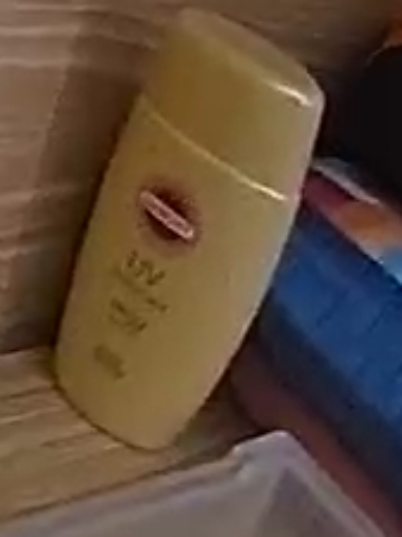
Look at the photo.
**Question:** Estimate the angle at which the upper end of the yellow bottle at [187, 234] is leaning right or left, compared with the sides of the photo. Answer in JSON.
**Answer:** {"direction": "right", "degrees": 23}

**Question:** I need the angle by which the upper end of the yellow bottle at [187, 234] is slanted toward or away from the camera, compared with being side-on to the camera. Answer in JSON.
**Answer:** {"direction": "toward", "degrees": 23}

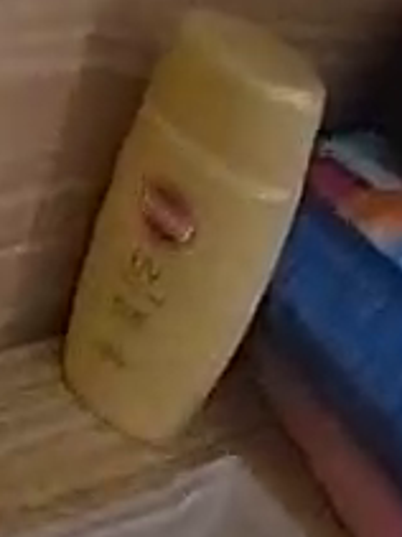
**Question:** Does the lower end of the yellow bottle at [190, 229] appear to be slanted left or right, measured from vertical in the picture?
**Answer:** left

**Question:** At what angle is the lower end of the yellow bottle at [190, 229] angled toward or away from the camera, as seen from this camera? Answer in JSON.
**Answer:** {"direction": "away", "degrees": 28}

